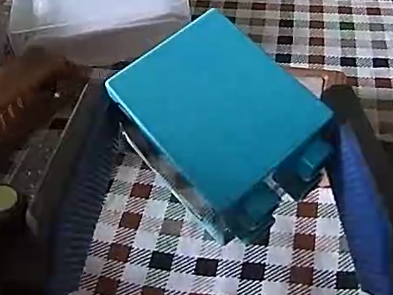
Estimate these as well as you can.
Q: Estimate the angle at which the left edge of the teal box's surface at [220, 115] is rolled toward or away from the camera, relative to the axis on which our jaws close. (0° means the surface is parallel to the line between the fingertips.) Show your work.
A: Normal (right, down, forward): [-0.07, -0.37, -0.92]
Line between the fingertips: [1.00, 0.01, -0.03]
Result: 2 degrees away from the camera.
